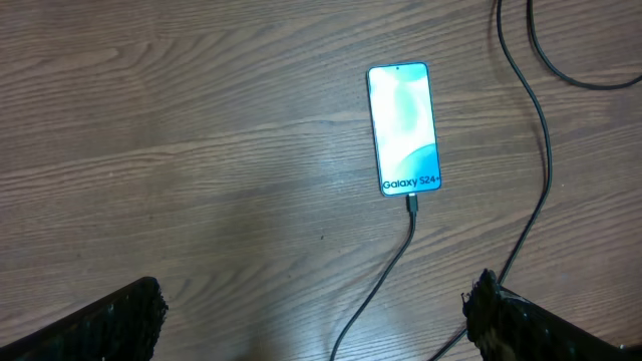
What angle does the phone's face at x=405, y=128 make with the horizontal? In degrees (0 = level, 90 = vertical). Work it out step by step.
Normal (right, down, forward): (0.04, 0.01, -1.00)
Up: (0.07, 0.00, -1.00)
Result: 2 degrees
